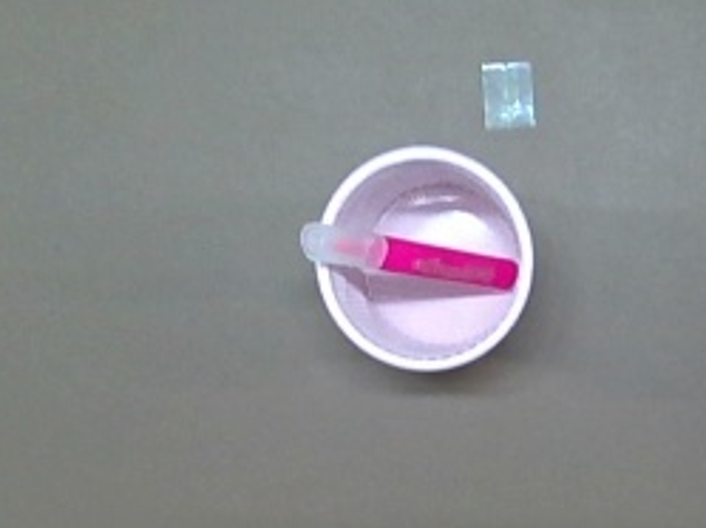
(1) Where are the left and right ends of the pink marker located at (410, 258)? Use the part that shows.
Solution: (300, 241) and (517, 275)
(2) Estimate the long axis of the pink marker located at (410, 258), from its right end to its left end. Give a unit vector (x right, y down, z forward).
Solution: x=-0.76, y=-0.09, z=-0.64
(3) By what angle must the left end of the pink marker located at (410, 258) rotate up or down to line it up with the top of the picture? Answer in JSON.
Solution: {"turn": "down", "degrees": 9}
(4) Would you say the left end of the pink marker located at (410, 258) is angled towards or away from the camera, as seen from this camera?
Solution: towards
